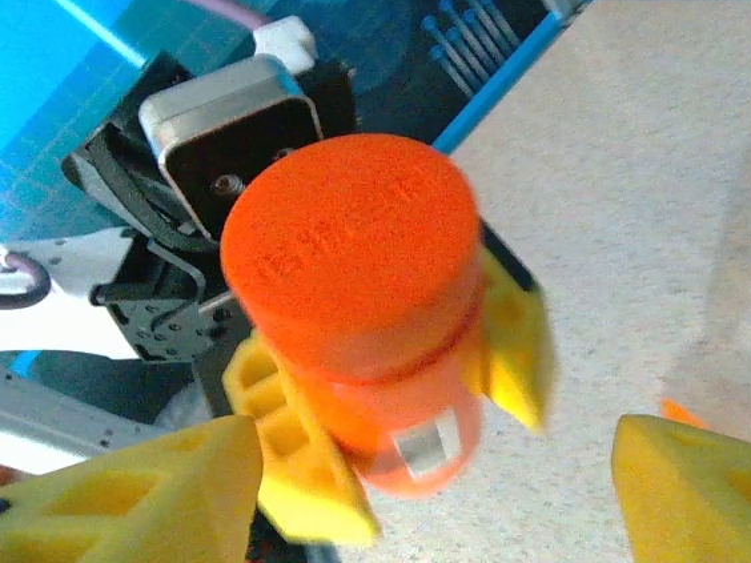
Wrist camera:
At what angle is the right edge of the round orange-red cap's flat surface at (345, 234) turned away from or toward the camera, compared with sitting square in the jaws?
2° toward the camera.
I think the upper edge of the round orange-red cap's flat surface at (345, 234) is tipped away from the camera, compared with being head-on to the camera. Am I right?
Yes.
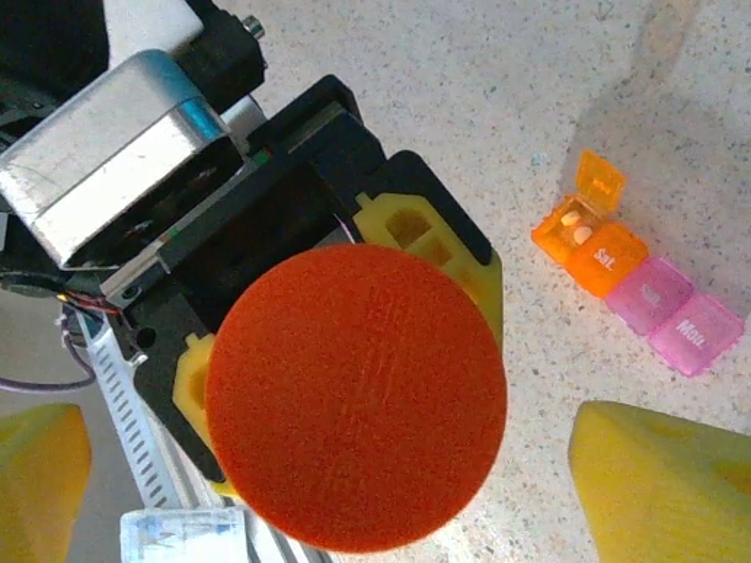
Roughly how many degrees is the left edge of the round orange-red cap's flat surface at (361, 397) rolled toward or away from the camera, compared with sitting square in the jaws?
1° away from the camera.
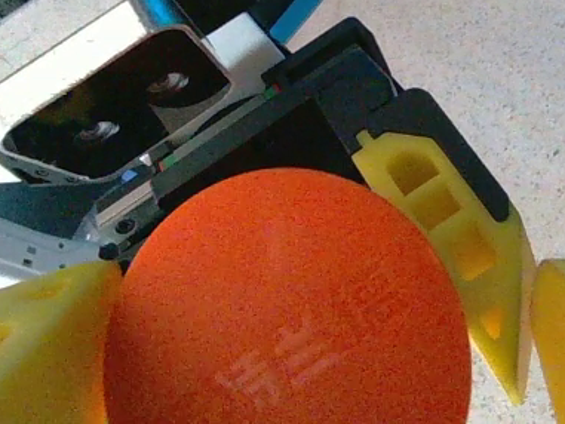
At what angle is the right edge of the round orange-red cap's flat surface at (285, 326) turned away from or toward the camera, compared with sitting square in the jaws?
1° toward the camera.
